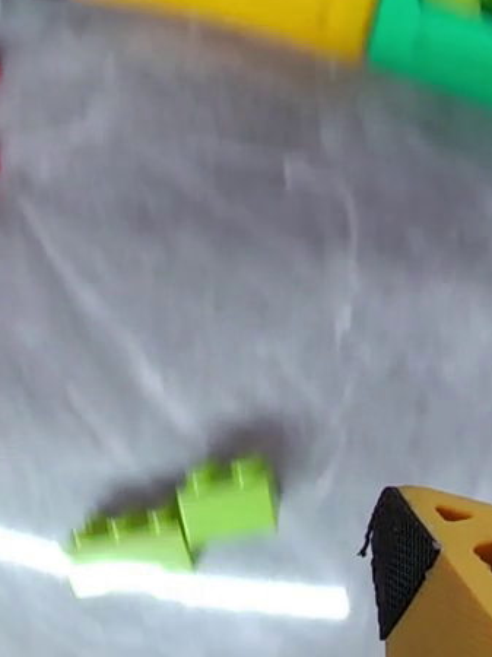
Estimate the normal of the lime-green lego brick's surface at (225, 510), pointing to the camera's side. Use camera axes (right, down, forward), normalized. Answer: [-0.09, 0.04, -1.00]
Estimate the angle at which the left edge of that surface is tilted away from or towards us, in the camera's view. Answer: away from us by 7 degrees
